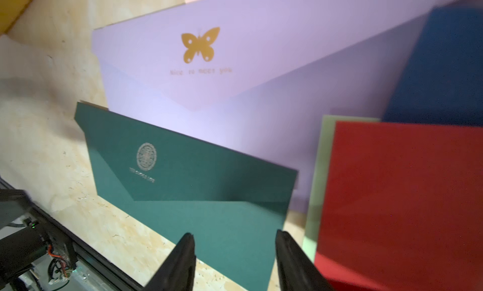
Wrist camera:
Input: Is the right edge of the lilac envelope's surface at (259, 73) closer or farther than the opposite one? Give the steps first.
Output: Normal (right, down, forward): x=-0.40, y=0.27, z=-0.87
Result: closer
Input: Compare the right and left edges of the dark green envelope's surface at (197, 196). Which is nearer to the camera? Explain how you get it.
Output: Normal (right, down, forward): x=-0.40, y=0.27, z=-0.88
Result: the right edge
